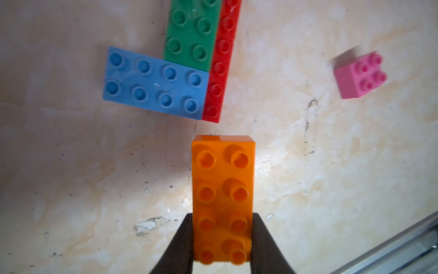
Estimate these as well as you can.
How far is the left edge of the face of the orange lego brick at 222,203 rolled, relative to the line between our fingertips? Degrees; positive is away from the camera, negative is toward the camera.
-1
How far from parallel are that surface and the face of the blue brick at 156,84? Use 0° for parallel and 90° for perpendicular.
9 deg.
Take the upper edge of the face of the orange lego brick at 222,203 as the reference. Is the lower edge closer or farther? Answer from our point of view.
Farther.
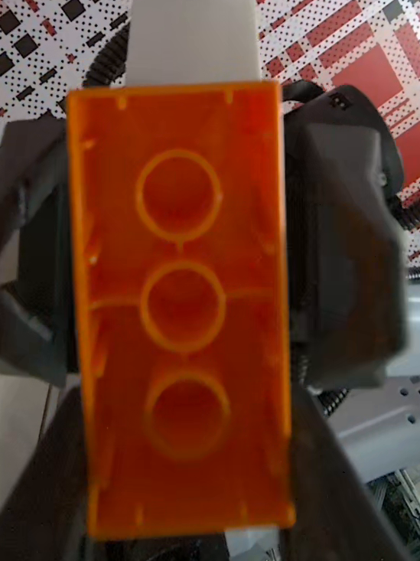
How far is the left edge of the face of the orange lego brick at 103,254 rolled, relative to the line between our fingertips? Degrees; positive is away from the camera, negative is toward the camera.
-2
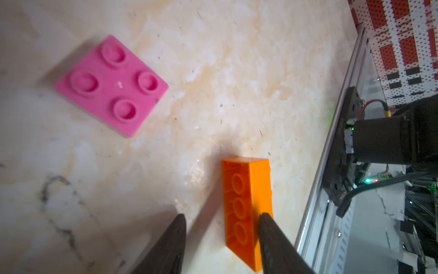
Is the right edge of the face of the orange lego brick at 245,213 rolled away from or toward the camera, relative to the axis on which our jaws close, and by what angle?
Toward by 56 deg.
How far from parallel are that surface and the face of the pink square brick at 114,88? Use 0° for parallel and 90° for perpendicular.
89 deg.
